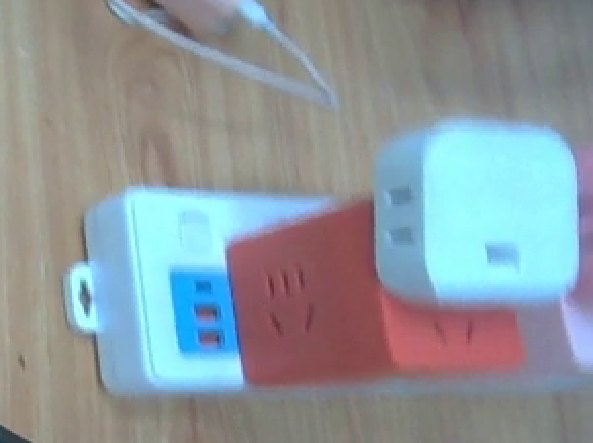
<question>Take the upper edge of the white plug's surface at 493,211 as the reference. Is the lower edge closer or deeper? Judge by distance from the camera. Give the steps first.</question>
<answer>Normal (right, down, forward): x=0.73, y=-0.08, z=-0.67
Result: Closer</answer>
